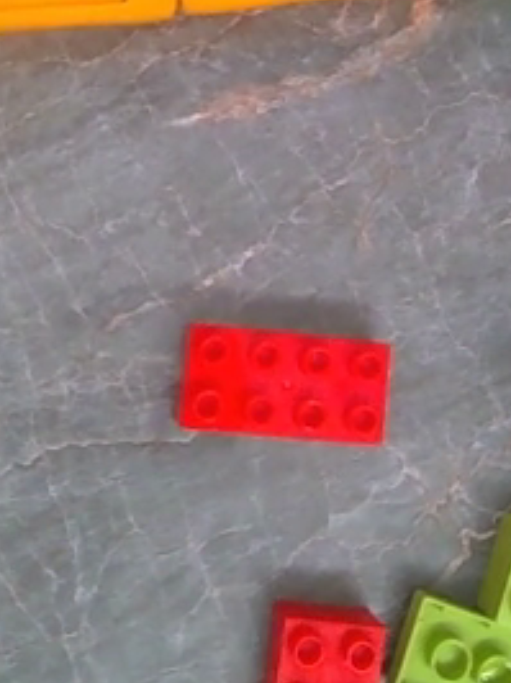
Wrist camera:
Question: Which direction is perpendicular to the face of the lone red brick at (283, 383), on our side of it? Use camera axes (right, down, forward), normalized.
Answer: x=0.15, y=-0.01, z=-0.99

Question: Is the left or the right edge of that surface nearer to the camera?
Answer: Left

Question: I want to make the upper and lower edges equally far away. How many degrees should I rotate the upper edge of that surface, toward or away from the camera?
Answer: Turn it away from the camera by 2°

